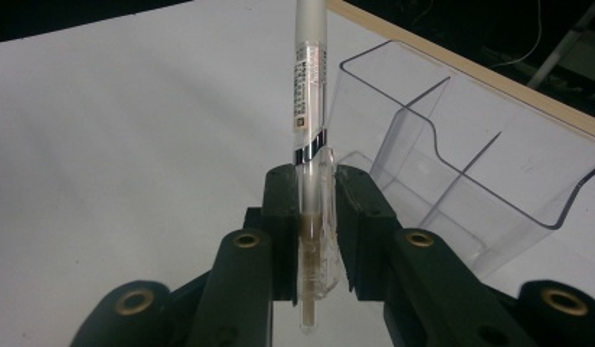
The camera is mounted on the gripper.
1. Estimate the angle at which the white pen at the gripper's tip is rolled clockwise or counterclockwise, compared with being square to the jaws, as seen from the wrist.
counterclockwise by 1°
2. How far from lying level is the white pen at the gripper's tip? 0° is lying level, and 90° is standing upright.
35°
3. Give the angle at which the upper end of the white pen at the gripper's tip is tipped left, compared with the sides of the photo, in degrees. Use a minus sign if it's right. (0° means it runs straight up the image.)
1
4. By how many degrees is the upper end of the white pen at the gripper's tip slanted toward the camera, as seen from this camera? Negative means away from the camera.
-8
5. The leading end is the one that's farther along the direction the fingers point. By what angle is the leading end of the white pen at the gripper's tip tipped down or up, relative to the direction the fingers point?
up by 67°
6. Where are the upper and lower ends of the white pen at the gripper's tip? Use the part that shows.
(309,0) and (317,333)
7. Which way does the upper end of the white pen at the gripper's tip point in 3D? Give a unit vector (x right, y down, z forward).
(-0.02, -1.00, 0.09)
